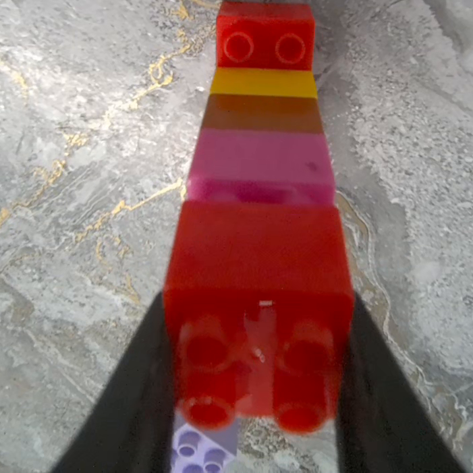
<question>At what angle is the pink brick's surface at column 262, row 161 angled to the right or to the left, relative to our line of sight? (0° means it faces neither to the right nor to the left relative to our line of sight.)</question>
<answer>to the right by 3 degrees</answer>
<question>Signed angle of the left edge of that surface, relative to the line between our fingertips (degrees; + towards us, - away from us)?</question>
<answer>1</answer>
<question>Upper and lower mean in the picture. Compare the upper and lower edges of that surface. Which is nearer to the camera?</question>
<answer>the lower edge</answer>
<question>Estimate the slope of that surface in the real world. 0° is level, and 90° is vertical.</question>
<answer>83 degrees</answer>
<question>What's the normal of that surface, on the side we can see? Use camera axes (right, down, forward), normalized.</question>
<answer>[0.00, -0.67, -0.74]</answer>
